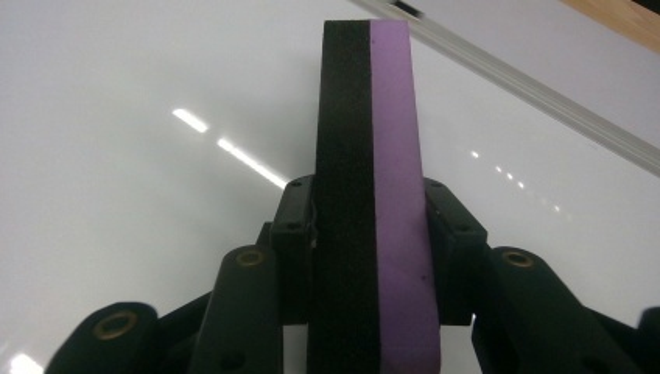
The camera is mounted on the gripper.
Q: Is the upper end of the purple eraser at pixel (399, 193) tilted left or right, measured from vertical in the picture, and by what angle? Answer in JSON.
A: {"direction": "left", "degrees": 4}
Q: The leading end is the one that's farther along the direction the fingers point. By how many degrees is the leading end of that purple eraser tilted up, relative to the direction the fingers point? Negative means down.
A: 50
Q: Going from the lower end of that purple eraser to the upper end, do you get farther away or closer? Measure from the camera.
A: farther away
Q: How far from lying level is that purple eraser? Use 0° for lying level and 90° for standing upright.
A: 2°
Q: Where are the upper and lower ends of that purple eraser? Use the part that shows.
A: (387, 18) and (410, 373)
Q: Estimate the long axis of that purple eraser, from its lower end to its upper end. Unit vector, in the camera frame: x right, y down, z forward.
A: x=0.01, y=-0.93, z=0.38
